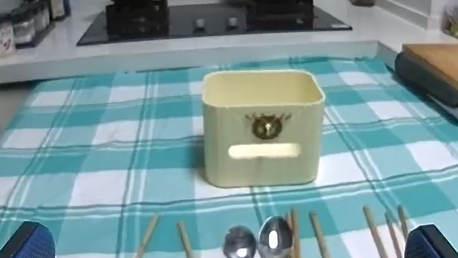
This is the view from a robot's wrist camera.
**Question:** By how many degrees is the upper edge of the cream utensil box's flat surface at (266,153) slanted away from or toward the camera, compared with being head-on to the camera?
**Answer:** toward by 31 deg

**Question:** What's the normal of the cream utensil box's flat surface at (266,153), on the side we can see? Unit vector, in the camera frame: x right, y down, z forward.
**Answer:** [0.03, 0.46, -0.89]

